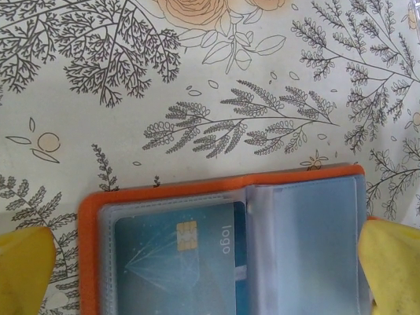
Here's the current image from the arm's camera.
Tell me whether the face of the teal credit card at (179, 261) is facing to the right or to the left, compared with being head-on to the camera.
right
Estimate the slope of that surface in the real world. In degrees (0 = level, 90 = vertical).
1°
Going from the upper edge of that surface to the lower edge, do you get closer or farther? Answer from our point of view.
farther
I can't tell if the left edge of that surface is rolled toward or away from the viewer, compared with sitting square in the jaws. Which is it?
toward
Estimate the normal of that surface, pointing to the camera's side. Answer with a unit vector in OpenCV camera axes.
(0.45, 0.07, -0.89)
